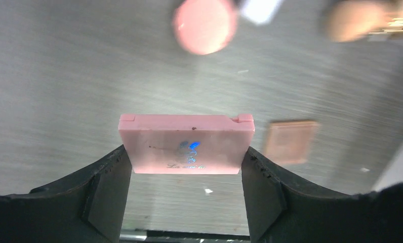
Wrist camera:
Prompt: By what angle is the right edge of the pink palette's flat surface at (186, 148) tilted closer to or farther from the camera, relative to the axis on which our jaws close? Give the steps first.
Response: Normal (right, down, forward): [0.03, 0.73, -0.69]
Line between the fingertips: [1.00, 0.00, 0.06]
Result: Closer by 1°.

